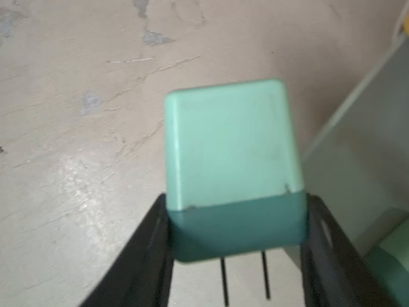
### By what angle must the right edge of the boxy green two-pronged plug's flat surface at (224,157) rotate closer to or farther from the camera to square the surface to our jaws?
turn it 4 deg closer to the camera

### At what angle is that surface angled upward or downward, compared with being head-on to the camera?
0 deg

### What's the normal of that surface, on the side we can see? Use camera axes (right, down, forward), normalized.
x=-0.05, y=-0.01, z=-1.00

